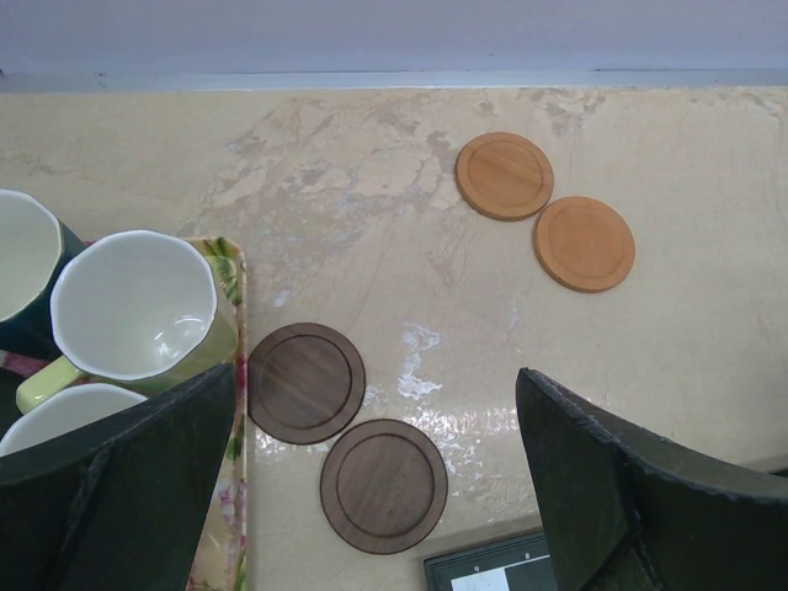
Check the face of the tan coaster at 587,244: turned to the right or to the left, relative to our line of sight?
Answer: Right.
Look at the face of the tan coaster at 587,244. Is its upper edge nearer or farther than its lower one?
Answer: Farther.
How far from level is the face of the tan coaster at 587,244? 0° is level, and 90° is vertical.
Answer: 0°.
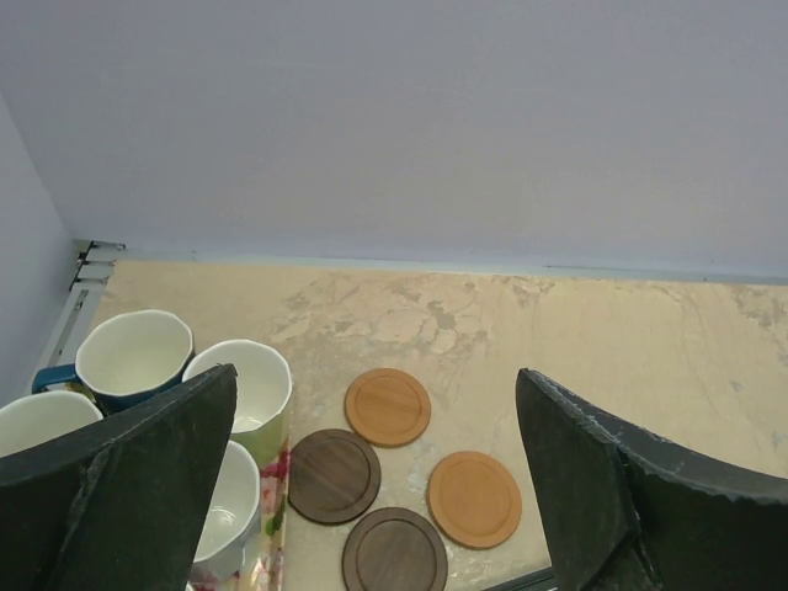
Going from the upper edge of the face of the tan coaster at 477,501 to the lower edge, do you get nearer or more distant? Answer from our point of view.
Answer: Nearer.
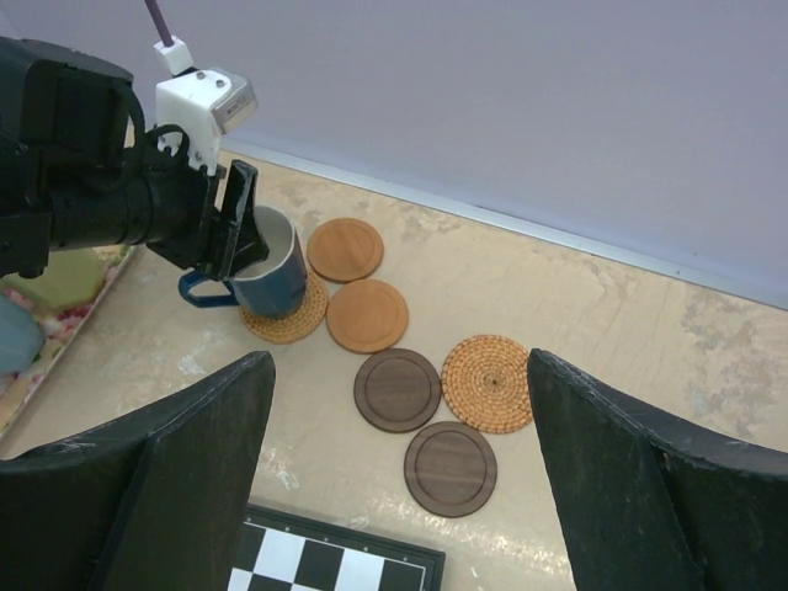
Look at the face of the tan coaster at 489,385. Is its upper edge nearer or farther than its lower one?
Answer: Farther.
